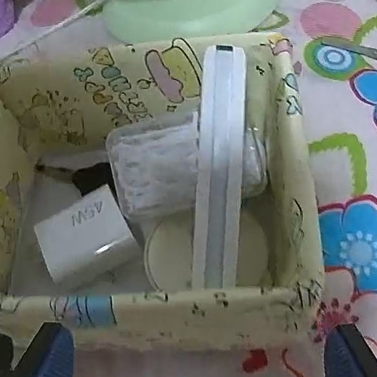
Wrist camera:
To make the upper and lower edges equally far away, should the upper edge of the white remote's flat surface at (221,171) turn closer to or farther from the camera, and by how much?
Turn it closer to the camera by 5 degrees
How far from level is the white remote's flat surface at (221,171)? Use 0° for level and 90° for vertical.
28 degrees
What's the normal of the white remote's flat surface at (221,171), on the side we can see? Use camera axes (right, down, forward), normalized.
(-0.12, -0.05, -0.99)
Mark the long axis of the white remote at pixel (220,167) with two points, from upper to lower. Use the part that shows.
(227,45) and (211,289)
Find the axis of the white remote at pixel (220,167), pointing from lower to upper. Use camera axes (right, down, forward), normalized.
(0.07, -1.00, 0.04)
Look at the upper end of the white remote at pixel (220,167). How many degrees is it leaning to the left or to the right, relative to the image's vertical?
Right by 4 degrees
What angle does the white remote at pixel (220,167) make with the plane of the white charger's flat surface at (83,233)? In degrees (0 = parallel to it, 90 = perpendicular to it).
26 degrees
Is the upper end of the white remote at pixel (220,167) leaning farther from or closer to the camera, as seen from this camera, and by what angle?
Farther by 6 degrees
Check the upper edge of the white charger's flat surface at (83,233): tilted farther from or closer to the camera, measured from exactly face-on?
Farther
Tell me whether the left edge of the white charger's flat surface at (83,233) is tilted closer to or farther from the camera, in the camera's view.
Farther
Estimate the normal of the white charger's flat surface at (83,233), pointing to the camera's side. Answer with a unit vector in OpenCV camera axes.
(-0.15, -0.48, -0.86)
